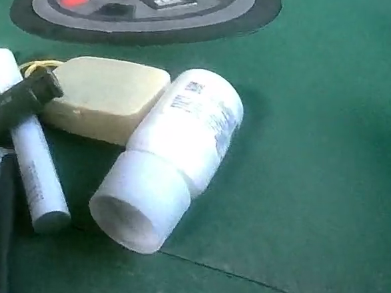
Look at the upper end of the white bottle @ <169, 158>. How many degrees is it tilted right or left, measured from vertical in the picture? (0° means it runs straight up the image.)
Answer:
32 degrees right
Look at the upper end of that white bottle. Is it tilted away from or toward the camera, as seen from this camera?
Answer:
away from the camera
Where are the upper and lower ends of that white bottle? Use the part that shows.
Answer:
<219, 75> and <116, 241>
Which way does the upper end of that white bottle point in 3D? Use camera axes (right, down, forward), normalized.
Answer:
[0.42, -0.68, 0.60]
